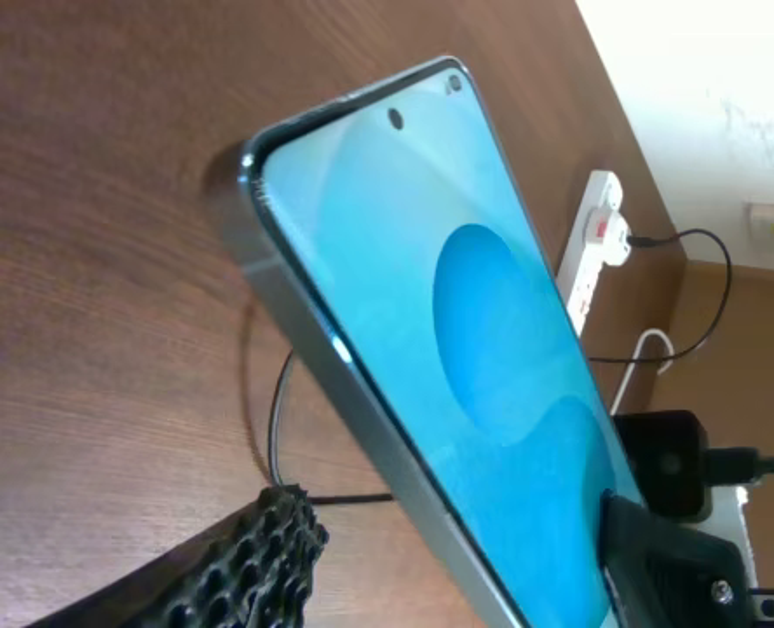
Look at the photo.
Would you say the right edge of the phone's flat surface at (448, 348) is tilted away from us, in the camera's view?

yes

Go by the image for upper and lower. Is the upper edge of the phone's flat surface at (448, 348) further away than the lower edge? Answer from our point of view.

yes

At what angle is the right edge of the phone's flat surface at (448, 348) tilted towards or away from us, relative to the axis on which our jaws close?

away by 64 deg

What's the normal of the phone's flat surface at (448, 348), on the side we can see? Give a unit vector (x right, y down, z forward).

[0.74, -0.17, -0.65]

